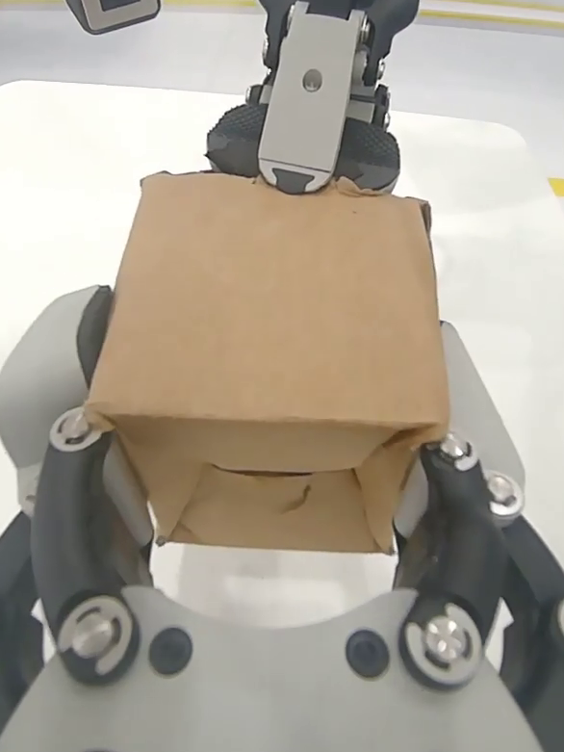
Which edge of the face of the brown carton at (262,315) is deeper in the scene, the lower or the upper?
Upper.
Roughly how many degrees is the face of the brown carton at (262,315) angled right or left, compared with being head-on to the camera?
0°.
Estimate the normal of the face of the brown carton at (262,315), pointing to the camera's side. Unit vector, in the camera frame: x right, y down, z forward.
(0.04, -0.51, -0.86)
